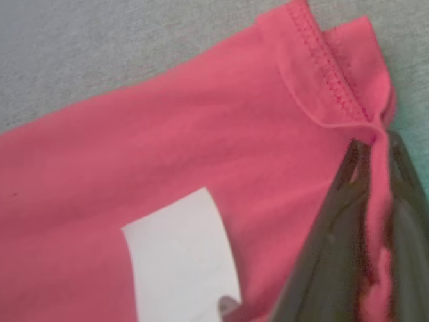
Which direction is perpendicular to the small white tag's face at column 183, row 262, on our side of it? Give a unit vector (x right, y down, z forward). [-0.58, -0.30, -0.76]
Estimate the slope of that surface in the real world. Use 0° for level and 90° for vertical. 3°.
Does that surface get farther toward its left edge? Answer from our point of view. Yes.
